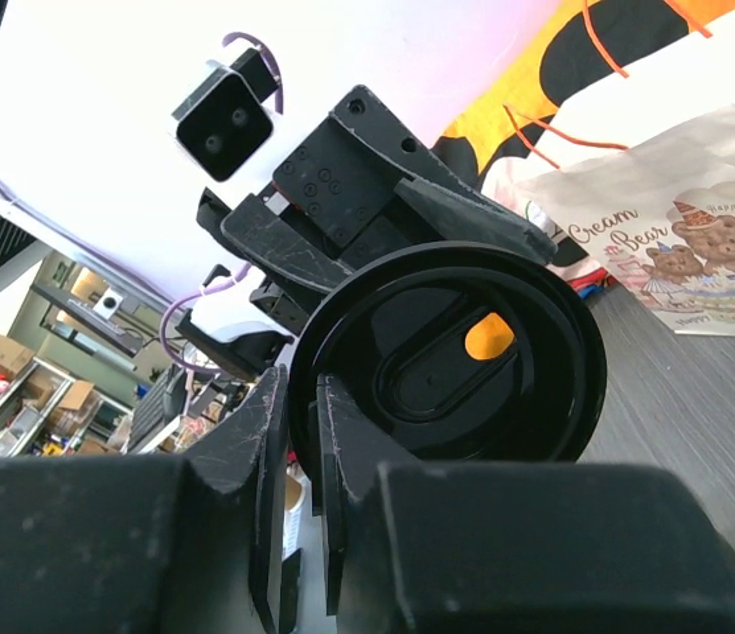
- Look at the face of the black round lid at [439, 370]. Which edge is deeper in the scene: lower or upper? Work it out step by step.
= Normal (right, down, forward): x=0.22, y=0.23, z=-0.95
Result: lower
